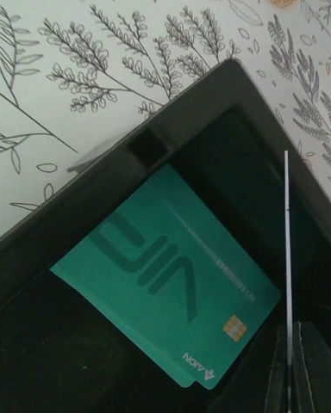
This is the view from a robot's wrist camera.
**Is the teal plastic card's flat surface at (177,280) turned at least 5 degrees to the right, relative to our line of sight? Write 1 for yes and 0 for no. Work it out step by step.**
Normal (right, down, forward): (0.22, 0.04, -0.97)
Result: 1

